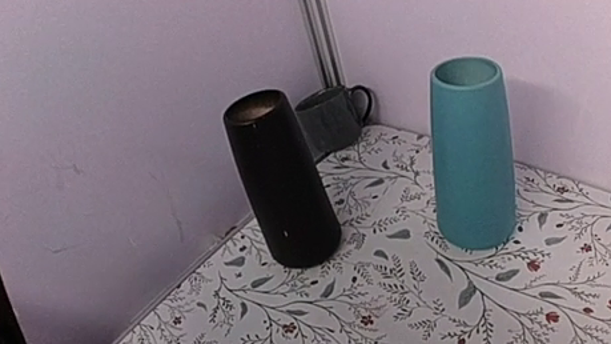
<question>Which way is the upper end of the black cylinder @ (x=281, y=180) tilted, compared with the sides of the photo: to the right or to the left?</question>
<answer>To the left</answer>
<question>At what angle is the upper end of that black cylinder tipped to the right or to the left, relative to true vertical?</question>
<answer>2° to the left</answer>
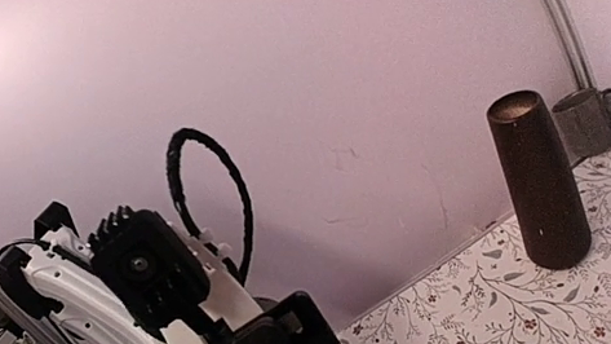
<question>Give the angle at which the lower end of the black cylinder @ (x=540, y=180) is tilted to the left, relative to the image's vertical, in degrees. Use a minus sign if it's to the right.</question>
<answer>-17</answer>
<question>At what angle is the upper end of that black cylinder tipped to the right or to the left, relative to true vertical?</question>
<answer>0°</answer>
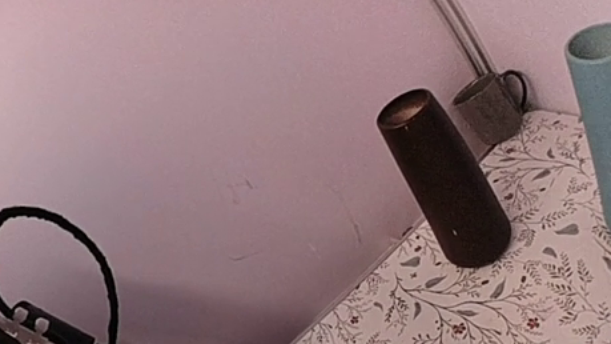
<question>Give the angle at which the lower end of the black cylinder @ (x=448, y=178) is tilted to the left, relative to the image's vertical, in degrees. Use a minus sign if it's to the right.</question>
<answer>-29</answer>
